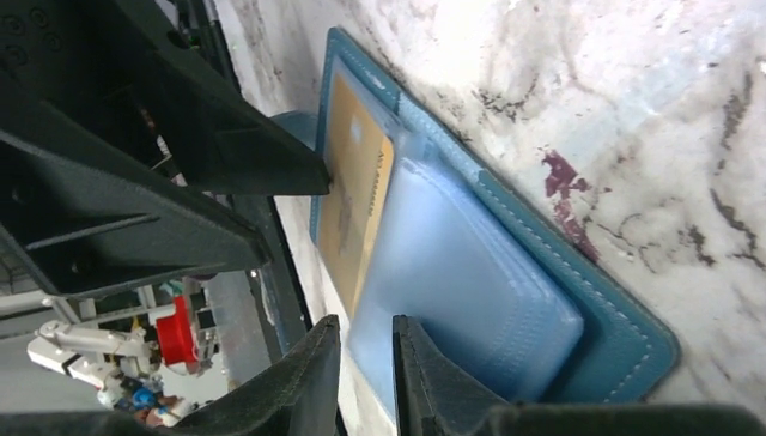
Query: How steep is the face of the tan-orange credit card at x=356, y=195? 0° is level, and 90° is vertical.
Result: 5°
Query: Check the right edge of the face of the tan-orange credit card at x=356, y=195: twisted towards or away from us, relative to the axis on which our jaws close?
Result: towards
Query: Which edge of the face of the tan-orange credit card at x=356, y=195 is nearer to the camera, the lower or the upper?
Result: upper
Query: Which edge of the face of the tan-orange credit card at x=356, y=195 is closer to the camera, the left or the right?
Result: right
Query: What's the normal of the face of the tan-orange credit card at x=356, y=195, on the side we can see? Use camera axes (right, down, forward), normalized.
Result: [-0.91, 0.10, -0.39]
